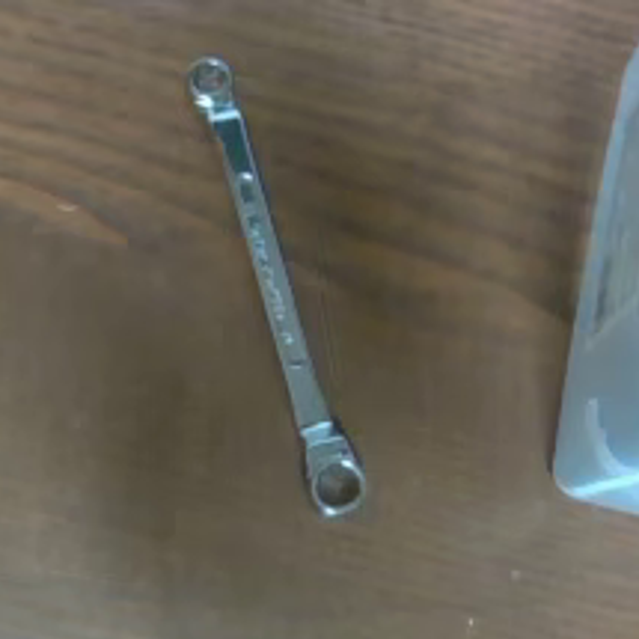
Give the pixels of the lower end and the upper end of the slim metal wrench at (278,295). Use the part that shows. (342,515) and (207,56)
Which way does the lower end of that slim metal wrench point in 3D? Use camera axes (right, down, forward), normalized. x=0.29, y=0.91, z=-0.28
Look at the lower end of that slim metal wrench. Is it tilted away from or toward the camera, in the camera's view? Toward the camera
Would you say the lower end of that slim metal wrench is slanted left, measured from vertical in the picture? No
